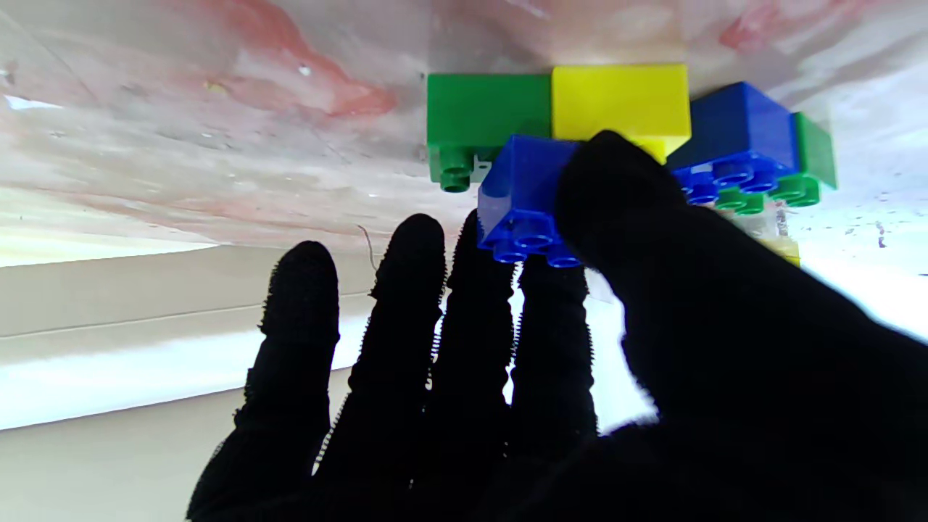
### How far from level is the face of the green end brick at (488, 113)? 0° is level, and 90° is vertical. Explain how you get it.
Normal (right, down, forward): x=0.03, y=0.10, z=-0.99
Up: x=-0.01, y=0.99, z=-0.12
Result: 77 degrees

